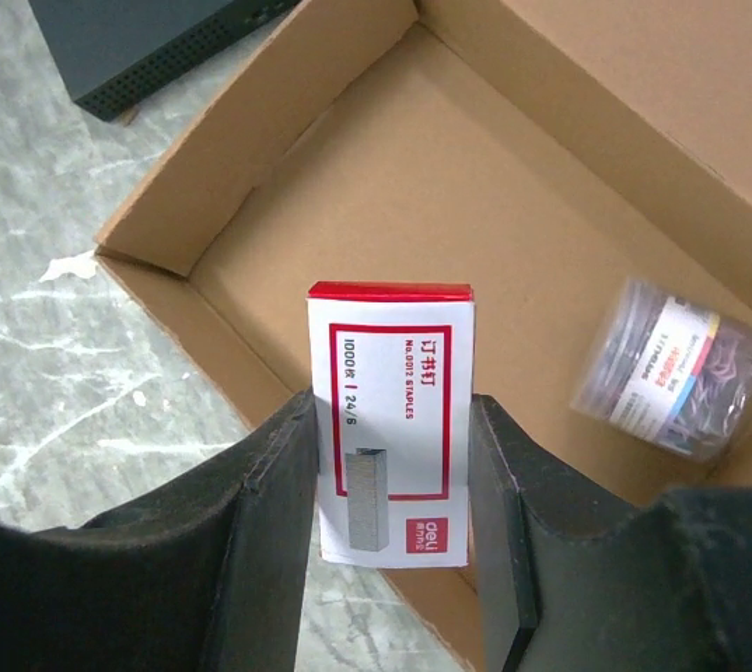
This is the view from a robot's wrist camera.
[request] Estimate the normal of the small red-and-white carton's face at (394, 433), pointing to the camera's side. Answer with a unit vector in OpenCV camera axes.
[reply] [-0.11, 0.31, -0.95]
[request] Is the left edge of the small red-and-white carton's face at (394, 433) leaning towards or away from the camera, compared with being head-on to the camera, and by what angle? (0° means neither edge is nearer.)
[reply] Away from the camera by 5°.
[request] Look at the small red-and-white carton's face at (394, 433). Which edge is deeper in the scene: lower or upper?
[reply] The lower edge.
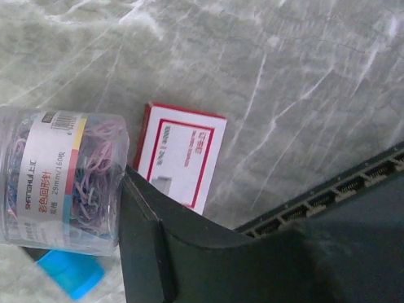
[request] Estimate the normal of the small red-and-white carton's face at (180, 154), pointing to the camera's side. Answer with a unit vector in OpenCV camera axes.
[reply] [0.24, 0.23, -0.94]
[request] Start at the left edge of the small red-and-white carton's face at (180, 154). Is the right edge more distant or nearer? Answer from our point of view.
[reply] More distant.
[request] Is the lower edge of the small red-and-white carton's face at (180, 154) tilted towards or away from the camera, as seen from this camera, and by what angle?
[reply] Away from the camera by 14°.
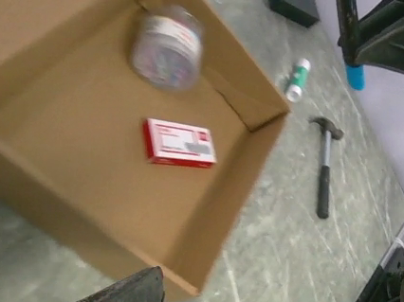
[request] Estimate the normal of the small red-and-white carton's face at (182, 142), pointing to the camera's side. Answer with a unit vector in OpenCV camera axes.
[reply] [0.59, -0.39, -0.71]
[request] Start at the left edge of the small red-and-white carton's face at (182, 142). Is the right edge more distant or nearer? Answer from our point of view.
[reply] More distant.
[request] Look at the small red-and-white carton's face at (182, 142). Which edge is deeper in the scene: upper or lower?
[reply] The upper edge.
